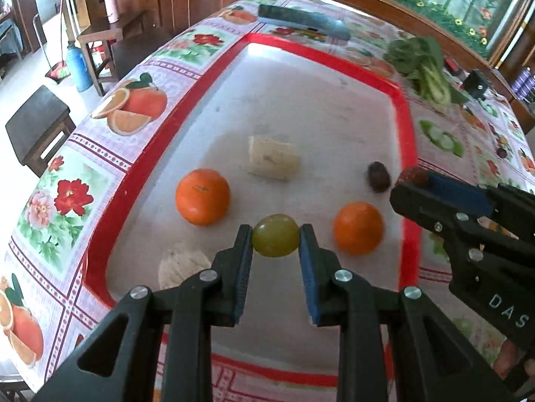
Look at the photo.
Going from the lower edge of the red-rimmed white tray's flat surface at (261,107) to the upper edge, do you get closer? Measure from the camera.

No.

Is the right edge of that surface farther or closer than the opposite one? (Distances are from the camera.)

Farther.

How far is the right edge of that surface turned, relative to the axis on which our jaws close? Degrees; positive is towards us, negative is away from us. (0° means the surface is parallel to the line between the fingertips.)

-9

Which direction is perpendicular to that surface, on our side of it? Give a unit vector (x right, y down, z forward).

[0.14, -0.40, -0.91]

